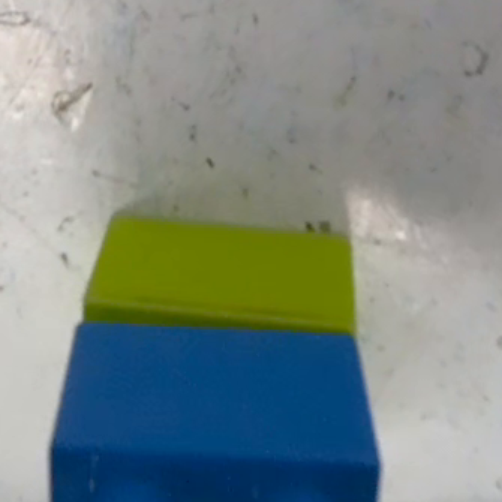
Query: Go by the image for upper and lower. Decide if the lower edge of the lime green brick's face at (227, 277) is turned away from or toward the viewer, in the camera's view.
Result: Toward.
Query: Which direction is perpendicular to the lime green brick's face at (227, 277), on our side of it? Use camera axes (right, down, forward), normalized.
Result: x=0.09, y=-0.85, z=-0.52
